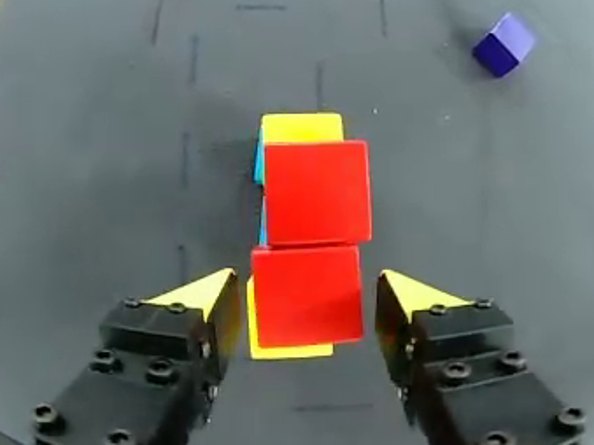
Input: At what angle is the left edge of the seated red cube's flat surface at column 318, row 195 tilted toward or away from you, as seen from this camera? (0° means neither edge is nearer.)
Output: 6 deg toward.
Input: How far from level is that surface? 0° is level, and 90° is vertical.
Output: 1 deg.
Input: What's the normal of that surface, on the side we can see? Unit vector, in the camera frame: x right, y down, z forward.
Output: (0.05, 0.03, -1.00)
